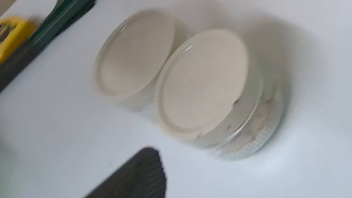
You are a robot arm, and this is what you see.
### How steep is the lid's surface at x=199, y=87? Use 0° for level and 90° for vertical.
2°.

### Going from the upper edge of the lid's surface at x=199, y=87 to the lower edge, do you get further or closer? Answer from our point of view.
Closer.

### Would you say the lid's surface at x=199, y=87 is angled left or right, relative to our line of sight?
Left.

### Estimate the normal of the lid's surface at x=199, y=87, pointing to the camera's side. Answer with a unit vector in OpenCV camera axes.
(-0.62, -0.37, -0.69)

